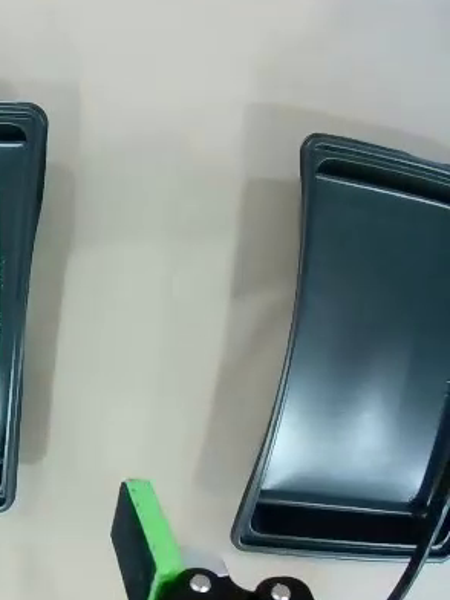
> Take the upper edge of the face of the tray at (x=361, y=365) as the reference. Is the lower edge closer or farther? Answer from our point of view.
farther
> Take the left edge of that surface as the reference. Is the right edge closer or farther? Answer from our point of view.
farther
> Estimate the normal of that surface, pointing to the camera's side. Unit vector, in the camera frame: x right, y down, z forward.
x=0.16, y=0.17, z=-0.97
